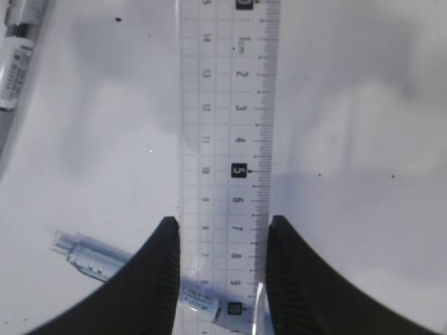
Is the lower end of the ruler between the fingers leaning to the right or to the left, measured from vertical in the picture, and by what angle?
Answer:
1° left
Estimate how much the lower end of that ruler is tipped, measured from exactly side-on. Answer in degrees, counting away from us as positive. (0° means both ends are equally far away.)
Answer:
21
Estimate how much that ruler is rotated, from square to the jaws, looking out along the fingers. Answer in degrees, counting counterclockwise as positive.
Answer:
-1
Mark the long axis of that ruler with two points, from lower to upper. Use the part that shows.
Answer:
(x=223, y=334) and (x=229, y=0)
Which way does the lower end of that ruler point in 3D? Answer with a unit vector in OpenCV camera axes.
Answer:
[-0.02, 0.95, 0.31]
